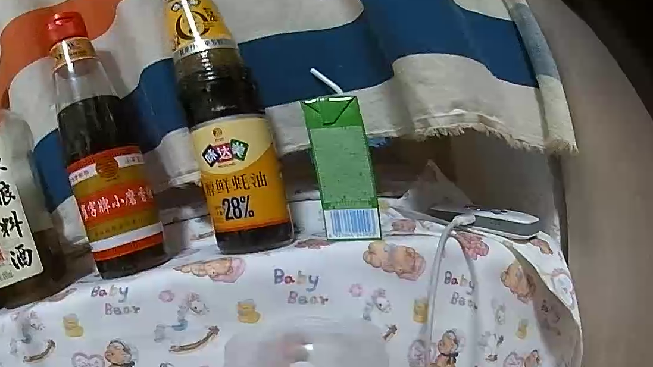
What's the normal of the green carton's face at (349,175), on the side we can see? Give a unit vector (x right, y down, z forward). [-0.05, 0.01, -1.00]
